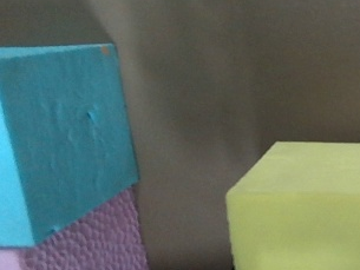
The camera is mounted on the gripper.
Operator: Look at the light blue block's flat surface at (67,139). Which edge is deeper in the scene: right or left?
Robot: The right edge
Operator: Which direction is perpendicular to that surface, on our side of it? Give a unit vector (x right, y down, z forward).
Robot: (0.88, -0.02, -0.48)
